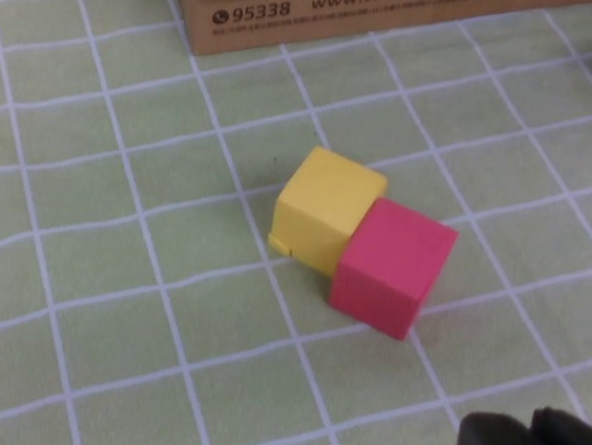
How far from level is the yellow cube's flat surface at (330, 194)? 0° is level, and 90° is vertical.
2 degrees
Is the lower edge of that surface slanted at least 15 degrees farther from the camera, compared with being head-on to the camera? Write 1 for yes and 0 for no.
0
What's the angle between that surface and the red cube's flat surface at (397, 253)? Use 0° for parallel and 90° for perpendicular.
1 degree
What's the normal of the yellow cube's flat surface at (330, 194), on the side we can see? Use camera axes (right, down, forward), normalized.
[0.08, -0.55, -0.83]
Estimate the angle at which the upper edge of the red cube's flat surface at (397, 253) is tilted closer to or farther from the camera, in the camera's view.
32 degrees farther from the camera
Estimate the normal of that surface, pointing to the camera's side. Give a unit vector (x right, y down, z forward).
[0.09, -0.56, -0.82]
